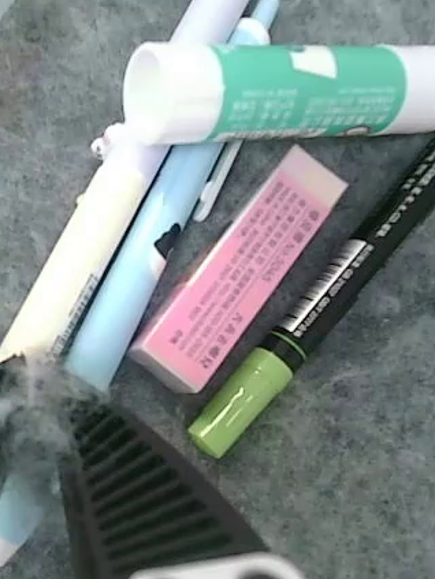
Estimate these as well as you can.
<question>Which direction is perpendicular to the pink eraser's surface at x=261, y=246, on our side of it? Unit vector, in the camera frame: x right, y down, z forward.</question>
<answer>[0.30, -0.07, -0.95]</answer>
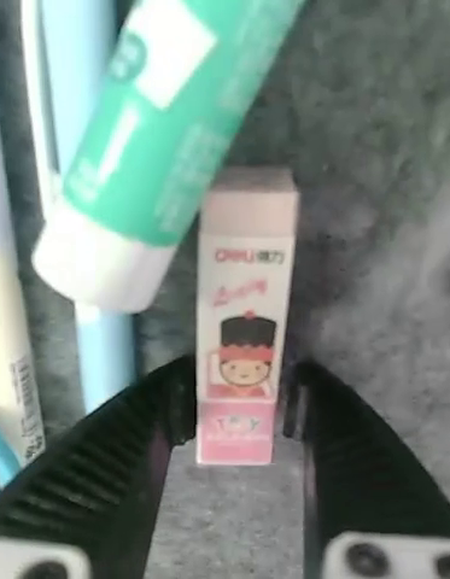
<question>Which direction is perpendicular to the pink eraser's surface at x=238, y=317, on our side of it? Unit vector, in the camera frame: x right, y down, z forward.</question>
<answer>[-0.06, 0.52, -0.85]</answer>
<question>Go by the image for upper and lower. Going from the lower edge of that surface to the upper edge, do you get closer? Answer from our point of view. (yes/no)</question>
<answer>Yes.</answer>
